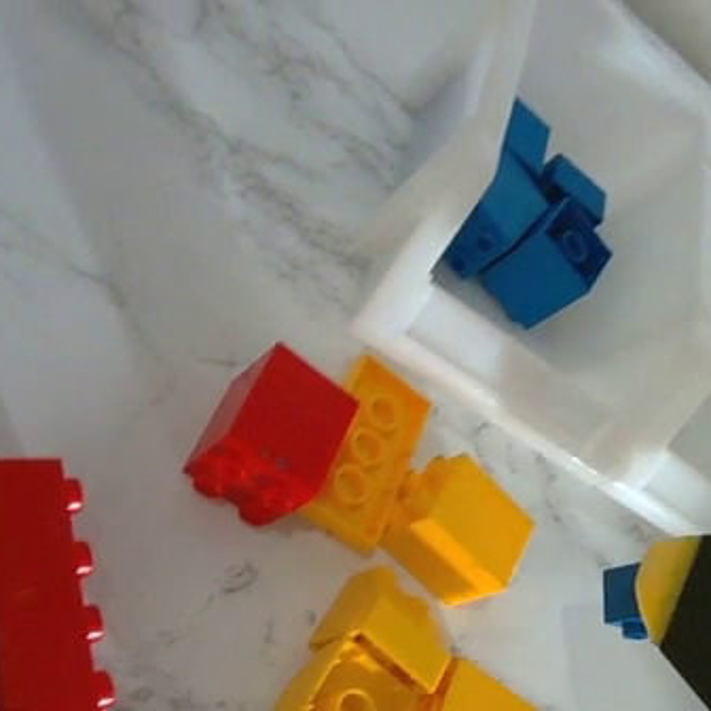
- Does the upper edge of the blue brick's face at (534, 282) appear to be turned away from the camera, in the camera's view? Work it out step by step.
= Normal (right, down, forward): (-0.46, 0.63, -0.63)
Result: No.
